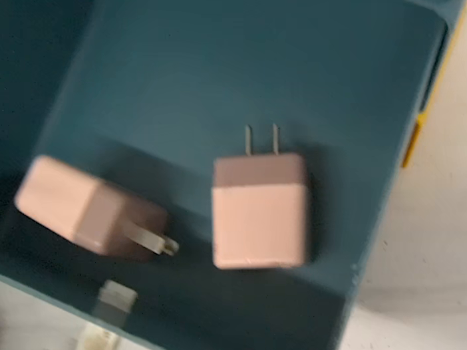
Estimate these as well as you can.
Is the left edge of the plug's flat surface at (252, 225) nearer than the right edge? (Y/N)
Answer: N
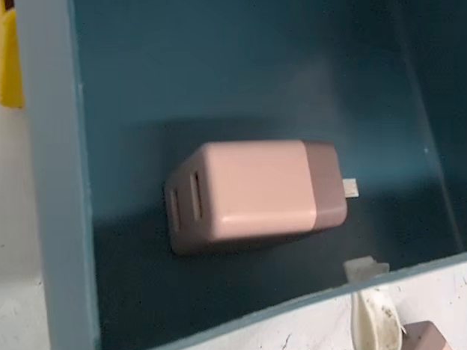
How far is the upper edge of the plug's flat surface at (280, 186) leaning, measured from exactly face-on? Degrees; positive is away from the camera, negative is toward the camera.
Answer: 9
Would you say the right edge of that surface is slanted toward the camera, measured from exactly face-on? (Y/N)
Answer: N
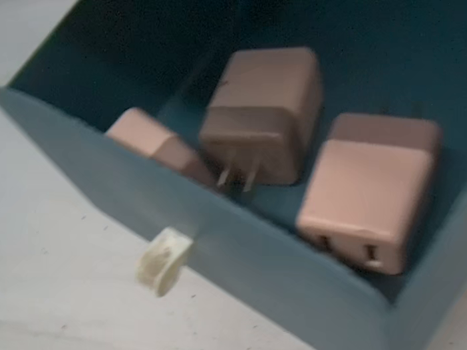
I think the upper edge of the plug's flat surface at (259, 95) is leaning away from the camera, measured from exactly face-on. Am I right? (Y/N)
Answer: Y
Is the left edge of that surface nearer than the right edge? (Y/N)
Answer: N
